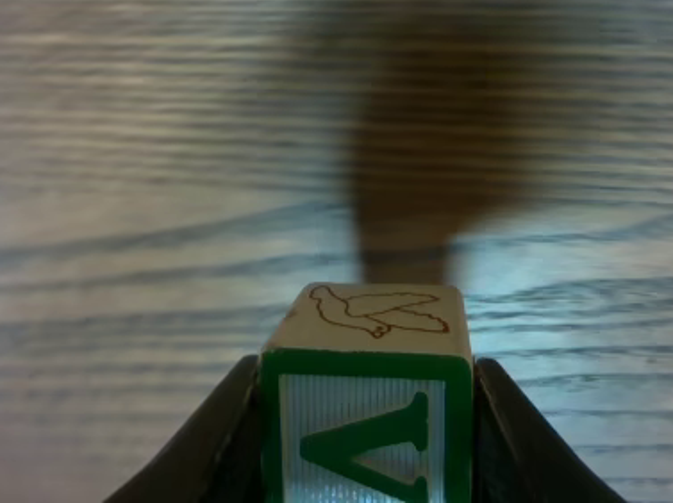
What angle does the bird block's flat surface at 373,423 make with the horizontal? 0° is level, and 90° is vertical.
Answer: 12°.
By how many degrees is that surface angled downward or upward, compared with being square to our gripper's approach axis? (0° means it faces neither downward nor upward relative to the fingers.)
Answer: Up by 17°.
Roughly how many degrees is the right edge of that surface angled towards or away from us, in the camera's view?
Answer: Towards by 8°.
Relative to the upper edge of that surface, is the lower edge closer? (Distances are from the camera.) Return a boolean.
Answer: False
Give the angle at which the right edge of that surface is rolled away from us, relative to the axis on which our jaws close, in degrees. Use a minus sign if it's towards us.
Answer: -7
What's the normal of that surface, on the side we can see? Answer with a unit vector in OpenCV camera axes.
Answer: x=-0.17, y=0.25, z=-0.95
